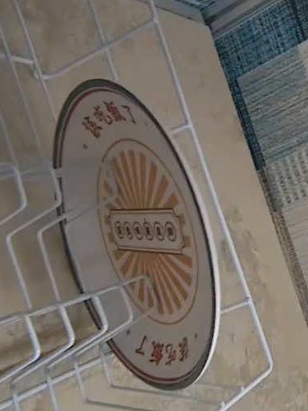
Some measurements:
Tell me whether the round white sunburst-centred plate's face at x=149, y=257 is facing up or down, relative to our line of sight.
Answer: Down.
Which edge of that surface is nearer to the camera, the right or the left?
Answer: The right edge.
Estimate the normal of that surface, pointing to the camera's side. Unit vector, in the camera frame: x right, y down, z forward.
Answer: (-0.83, 0.14, -0.53)
